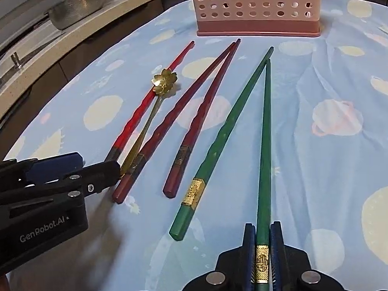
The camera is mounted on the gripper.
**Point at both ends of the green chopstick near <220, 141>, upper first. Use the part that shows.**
<272, 47> and <174, 239>

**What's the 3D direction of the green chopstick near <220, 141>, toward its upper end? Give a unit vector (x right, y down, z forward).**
(0.41, -0.71, 0.57)

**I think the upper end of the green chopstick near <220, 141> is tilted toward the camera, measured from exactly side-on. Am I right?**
no

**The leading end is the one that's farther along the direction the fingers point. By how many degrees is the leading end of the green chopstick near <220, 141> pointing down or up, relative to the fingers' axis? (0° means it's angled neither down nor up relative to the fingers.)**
up by 38°

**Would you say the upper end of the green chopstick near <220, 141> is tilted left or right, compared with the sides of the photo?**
right

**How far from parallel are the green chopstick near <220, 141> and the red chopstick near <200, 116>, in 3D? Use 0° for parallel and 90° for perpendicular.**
7°

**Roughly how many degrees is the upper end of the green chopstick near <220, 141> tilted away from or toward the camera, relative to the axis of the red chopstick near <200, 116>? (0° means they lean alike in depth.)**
toward by 2°

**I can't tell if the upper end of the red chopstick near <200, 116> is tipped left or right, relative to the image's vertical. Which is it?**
right

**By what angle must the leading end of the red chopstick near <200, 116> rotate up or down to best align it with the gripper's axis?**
turn it down by 39°

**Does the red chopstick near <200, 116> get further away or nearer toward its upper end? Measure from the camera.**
further away

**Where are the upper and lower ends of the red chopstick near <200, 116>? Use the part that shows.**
<240, 38> and <167, 197>

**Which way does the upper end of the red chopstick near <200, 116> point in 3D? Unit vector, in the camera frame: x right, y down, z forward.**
(0.29, -0.73, 0.62)

